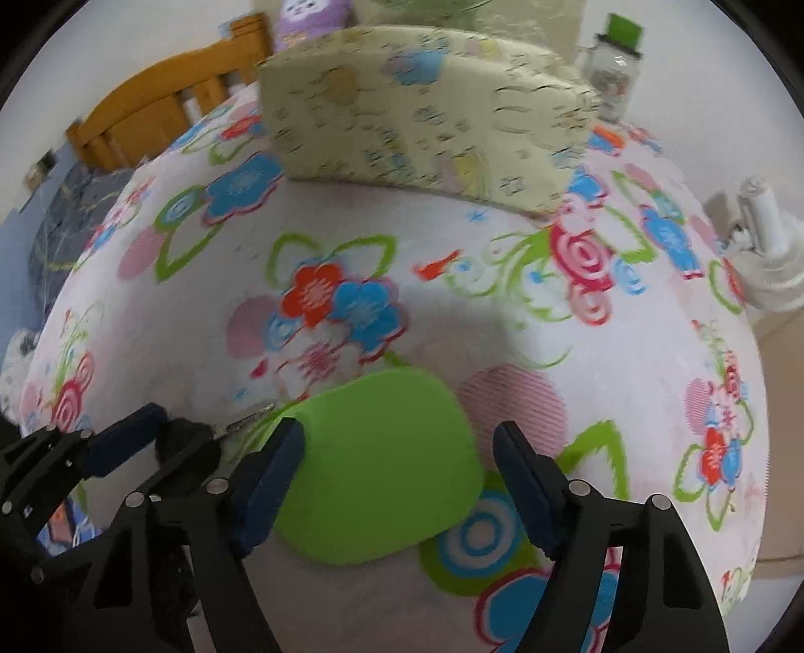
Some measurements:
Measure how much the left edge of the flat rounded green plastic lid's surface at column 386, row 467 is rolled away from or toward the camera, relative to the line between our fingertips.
0°.
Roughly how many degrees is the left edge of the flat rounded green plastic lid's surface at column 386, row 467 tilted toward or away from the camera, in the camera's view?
3° away.
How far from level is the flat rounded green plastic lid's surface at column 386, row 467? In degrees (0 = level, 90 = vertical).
3°.
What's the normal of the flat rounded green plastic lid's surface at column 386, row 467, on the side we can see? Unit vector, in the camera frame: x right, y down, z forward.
[0.01, -0.42, -0.91]
